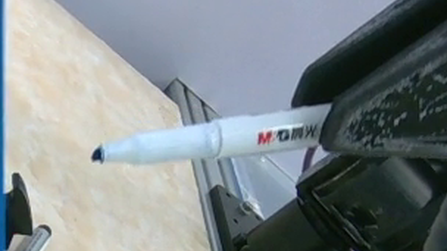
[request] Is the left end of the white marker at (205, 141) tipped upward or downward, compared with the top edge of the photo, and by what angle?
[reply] Downward by 7°.
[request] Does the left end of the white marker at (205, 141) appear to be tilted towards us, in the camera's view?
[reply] Yes.
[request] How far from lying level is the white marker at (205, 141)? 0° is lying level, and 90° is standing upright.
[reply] 42°.
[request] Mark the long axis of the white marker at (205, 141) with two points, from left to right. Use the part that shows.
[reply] (92, 156) and (330, 125)
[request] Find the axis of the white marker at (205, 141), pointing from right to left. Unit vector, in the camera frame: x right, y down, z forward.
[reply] (-0.94, 0.08, -0.33)
